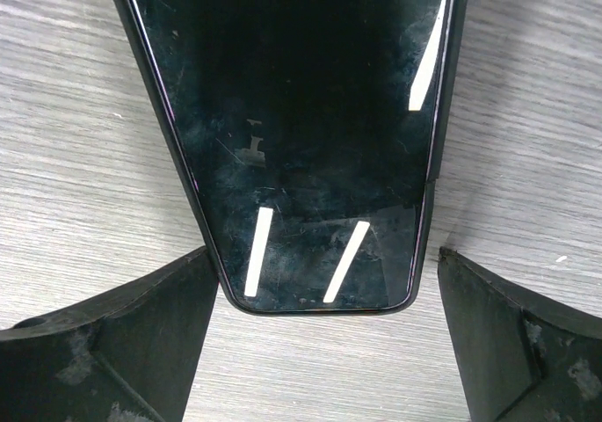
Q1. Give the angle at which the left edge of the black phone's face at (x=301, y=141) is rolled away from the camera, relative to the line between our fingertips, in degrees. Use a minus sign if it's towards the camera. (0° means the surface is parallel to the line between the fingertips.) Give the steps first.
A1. Normal (right, down, forward): (-0.06, 0.64, -0.76)
Line between the fingertips: (1.00, 0.01, -0.09)
Result: 0

